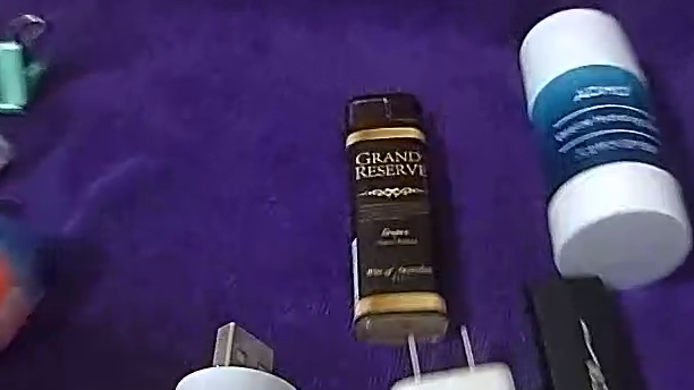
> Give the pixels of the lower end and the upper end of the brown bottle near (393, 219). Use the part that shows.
(402, 346) and (380, 93)
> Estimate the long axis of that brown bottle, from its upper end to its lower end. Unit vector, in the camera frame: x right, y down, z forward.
(0.03, 0.78, -0.62)
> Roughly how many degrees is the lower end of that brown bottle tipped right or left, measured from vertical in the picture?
right by 5 degrees
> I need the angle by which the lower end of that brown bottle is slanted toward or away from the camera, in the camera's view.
toward by 38 degrees
